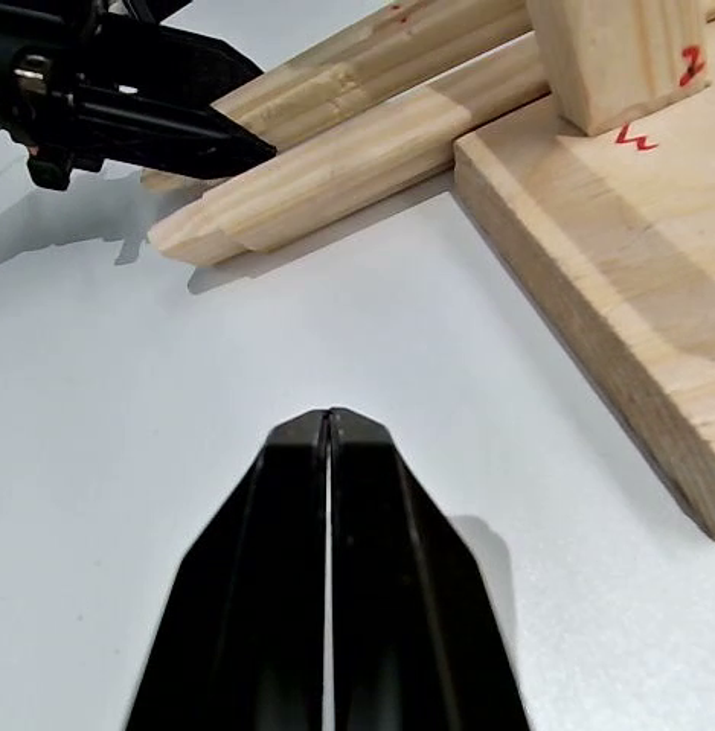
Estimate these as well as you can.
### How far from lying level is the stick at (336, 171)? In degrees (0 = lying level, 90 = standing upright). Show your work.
Ends: right (542, 66); left (162, 260)
Axis, left to right (right, down, forward): [0.92, -0.39, -0.09]
Up: [-0.27, -0.53, -0.80]
Result: 2°

